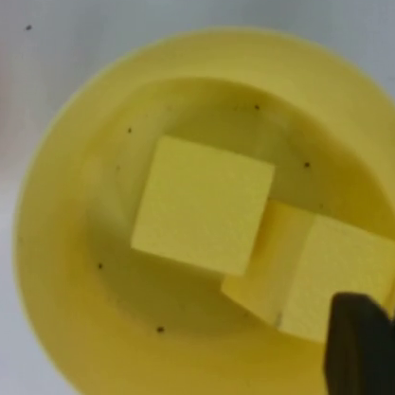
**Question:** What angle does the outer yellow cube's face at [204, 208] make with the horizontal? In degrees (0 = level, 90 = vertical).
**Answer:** 2°

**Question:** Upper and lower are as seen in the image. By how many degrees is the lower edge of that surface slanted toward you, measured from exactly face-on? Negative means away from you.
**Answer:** -7

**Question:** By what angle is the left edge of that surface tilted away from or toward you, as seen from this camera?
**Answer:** Toward by 8°

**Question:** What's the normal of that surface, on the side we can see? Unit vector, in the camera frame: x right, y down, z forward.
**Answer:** (0.12, 0.10, -0.99)

